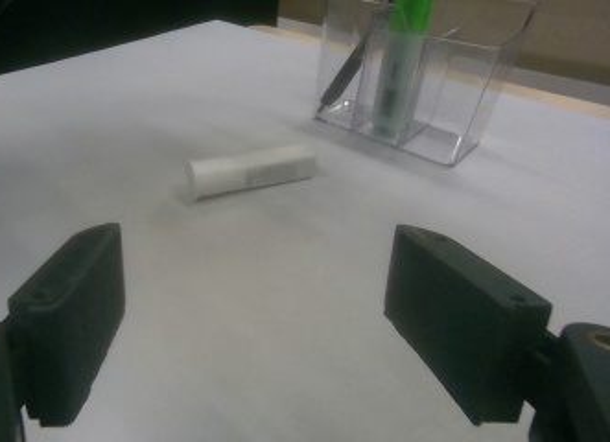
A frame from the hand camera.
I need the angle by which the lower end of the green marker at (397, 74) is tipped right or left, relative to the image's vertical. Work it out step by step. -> Ends: lower (383, 139); upper (412, 0)
Result: Left by 12 degrees
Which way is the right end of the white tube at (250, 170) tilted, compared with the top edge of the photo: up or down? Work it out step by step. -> Ends: right (315, 159); left (188, 180)
Result: Up
